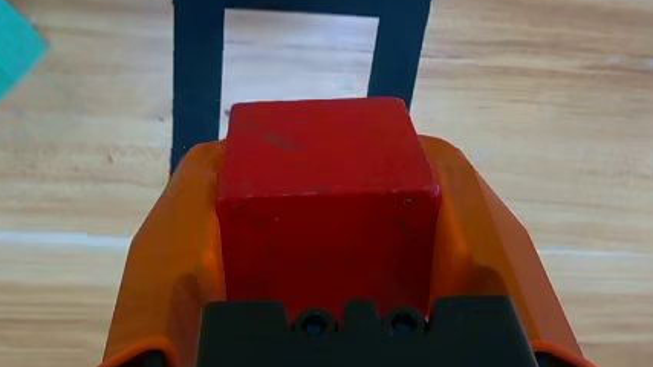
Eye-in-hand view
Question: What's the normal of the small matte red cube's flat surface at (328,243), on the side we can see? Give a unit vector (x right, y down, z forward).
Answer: x=0.06, y=0.54, z=-0.84

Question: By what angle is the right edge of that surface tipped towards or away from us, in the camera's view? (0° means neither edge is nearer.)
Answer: Away from us by 5 degrees.

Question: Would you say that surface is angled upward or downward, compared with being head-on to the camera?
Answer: Downward.

